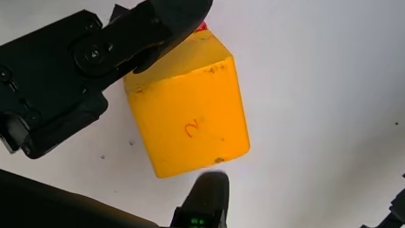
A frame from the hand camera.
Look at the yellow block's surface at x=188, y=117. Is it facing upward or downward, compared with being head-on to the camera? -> Down
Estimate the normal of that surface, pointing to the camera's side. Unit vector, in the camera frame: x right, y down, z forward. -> (0.21, 0.45, -0.87)
